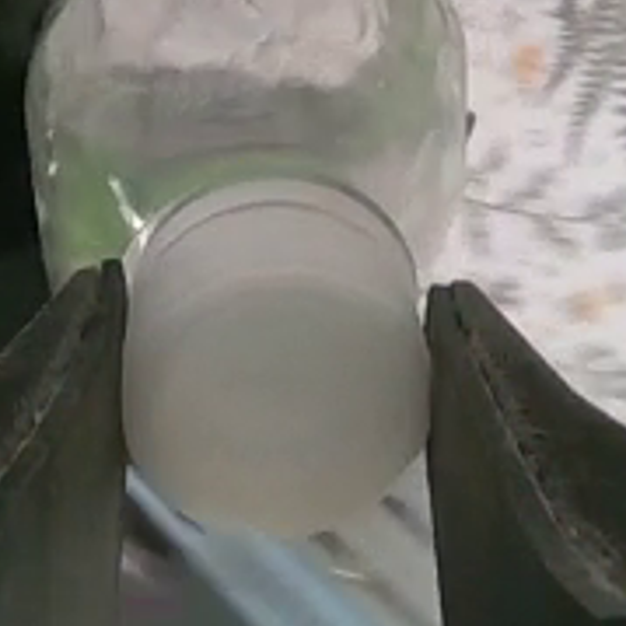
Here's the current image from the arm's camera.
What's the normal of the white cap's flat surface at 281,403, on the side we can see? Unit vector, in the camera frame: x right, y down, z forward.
(0.11, 0.32, -0.94)
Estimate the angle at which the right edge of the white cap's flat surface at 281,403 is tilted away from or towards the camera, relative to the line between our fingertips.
away from the camera by 6 deg
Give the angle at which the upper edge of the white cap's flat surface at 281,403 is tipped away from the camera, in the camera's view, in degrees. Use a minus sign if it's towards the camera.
-22
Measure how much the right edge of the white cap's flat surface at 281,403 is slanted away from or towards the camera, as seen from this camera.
away from the camera by 6 deg
